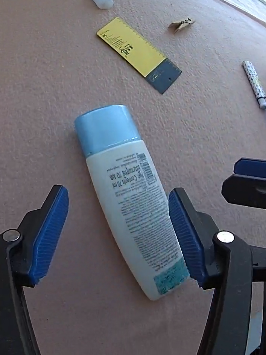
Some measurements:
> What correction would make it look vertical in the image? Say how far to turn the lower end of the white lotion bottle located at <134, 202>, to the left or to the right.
Turn it to the left by 20 degrees.
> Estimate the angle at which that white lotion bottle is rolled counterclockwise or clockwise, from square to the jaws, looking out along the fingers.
Counterclockwise by 22 degrees.
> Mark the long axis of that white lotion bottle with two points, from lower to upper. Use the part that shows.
<168, 295> and <100, 107>
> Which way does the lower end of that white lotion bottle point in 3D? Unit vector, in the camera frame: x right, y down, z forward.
x=0.34, y=0.94, z=0.00
